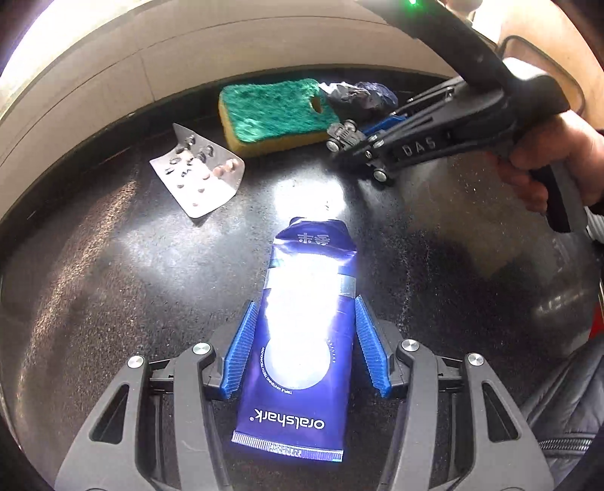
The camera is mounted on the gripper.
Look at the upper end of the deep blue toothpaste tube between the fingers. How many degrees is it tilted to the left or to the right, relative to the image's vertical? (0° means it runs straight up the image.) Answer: 7 deg right
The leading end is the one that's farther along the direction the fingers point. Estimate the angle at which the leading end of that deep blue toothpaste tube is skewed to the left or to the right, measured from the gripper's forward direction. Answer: 8 deg right
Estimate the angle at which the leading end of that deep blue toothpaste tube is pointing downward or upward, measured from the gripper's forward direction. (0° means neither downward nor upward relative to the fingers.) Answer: 37 deg up
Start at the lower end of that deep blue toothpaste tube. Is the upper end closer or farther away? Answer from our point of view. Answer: farther away
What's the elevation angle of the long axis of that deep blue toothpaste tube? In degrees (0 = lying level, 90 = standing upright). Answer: 10 deg
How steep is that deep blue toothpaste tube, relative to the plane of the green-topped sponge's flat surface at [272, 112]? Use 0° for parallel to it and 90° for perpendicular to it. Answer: 30 deg
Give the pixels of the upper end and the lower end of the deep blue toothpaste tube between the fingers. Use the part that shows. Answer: [315, 217] and [288, 458]
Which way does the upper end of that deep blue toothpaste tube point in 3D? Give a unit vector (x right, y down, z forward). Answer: x=0.11, y=-0.79, z=0.61
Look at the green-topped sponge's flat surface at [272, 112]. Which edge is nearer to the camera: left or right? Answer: left
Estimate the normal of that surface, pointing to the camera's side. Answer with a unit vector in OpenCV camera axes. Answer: x=0.31, y=-0.05, z=-0.95
